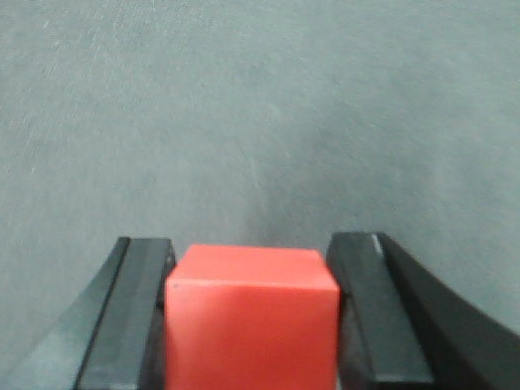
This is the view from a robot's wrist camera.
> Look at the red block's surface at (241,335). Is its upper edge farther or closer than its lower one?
Closer
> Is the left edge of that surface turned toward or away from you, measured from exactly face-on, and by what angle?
4 degrees toward
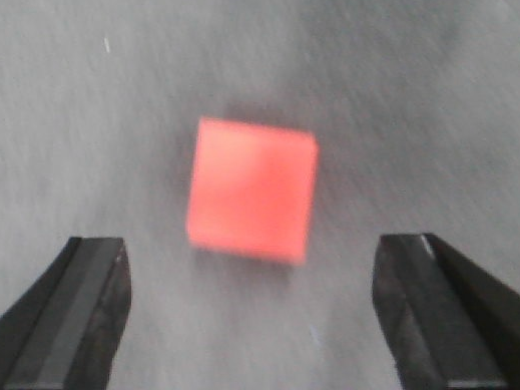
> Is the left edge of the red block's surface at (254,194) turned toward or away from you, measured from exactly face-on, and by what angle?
6 degrees away
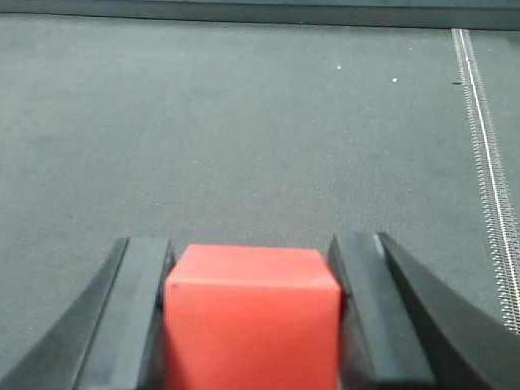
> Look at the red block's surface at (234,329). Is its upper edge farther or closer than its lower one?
Closer
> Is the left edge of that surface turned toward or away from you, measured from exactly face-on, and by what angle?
0 degrees
